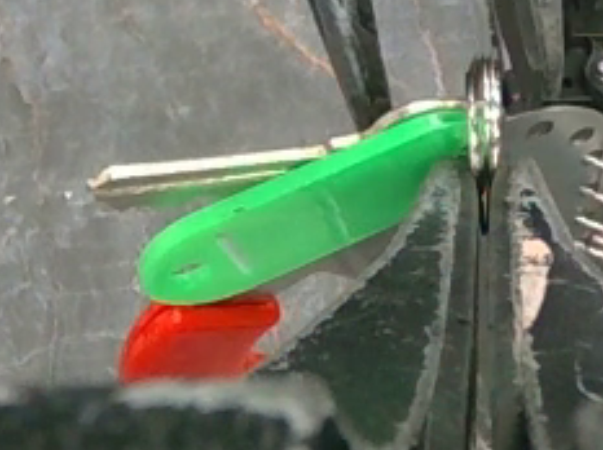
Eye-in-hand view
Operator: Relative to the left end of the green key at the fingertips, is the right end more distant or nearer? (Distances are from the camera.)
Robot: nearer
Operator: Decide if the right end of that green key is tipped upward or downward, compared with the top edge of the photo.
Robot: up
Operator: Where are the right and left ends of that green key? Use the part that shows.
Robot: (474, 123) and (148, 299)
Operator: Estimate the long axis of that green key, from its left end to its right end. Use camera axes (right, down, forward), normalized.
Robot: [0.80, -0.42, -0.43]
